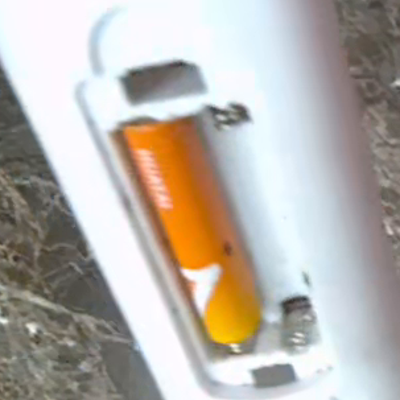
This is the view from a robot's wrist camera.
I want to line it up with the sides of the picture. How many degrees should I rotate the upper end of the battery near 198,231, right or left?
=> Turn it 22° right
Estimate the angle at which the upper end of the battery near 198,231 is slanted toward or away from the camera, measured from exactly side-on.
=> 31° toward
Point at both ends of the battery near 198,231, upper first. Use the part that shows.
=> 152,114 and 243,344
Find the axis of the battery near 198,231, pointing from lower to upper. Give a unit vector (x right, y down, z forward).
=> (-0.32, -0.81, -0.49)
